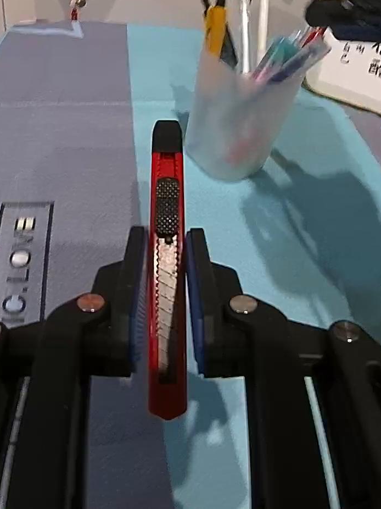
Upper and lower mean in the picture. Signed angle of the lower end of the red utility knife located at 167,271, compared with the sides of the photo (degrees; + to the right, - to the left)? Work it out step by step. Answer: Ends: lower 168,419; upper 166,120
Result: 0
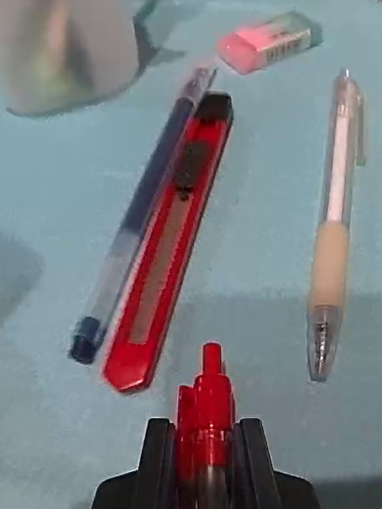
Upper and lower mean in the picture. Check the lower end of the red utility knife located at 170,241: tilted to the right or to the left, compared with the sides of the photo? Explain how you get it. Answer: Ends: lower 123,392; upper 219,92
Result: Left
